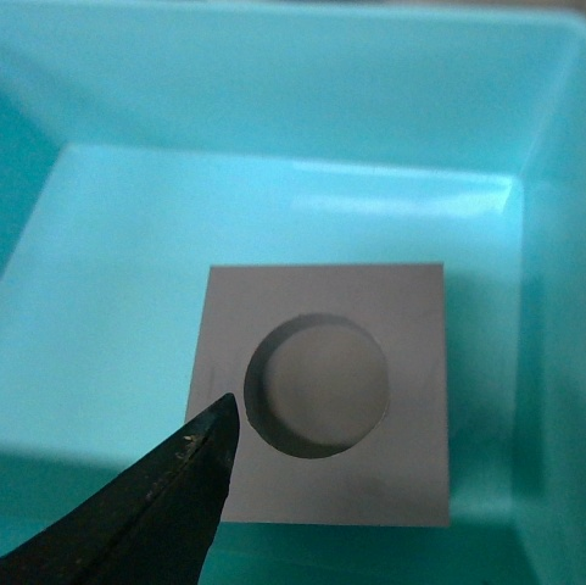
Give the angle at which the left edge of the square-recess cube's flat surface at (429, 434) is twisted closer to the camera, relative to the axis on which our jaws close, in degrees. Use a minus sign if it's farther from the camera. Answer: -4
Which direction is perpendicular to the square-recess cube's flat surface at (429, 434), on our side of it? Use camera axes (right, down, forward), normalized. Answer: x=-0.24, y=-0.38, z=-0.89
